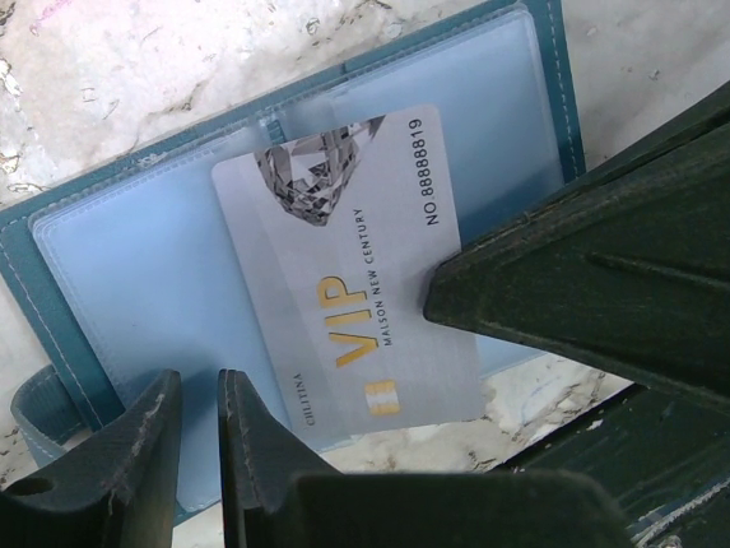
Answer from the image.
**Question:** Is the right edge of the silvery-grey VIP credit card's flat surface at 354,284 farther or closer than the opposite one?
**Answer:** farther

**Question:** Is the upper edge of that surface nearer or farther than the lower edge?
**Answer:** nearer

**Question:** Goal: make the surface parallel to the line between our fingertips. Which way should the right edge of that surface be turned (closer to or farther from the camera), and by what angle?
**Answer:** turn it closer to the camera by 2 degrees

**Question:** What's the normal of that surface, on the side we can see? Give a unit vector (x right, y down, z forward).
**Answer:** x=0.27, y=0.30, z=-0.92

